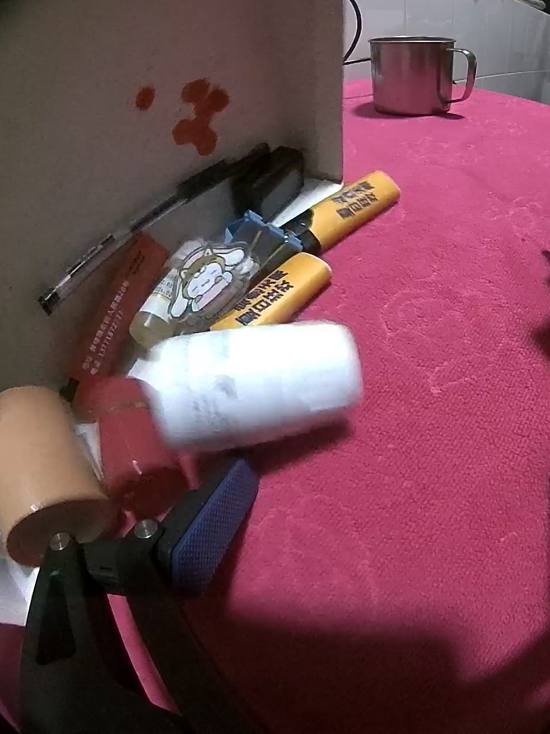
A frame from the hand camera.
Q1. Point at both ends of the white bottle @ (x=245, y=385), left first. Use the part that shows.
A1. (x=133, y=404) and (x=360, y=366)

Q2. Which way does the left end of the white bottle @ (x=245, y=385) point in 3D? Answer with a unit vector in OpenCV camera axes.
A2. (-0.98, 0.16, 0.11)

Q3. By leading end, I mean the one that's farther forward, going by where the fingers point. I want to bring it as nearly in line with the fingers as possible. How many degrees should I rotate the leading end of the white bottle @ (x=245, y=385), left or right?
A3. turn it left by 74°

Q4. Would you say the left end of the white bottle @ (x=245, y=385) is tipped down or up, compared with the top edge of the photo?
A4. down

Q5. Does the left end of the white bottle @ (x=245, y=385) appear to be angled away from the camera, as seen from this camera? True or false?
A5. true

